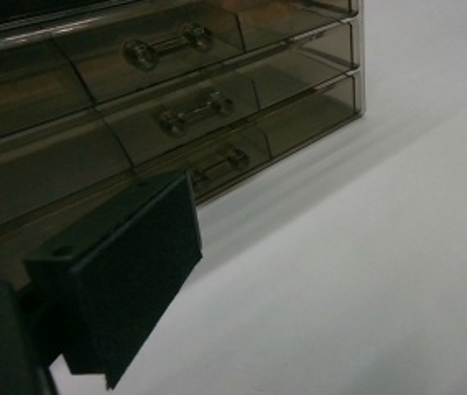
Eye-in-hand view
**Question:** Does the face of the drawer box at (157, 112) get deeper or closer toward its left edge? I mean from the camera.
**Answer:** closer

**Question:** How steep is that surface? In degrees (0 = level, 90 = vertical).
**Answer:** 89 deg

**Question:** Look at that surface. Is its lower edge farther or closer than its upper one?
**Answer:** farther

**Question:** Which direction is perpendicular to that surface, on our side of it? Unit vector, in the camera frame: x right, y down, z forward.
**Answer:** x=0.45, y=0.47, z=-0.76

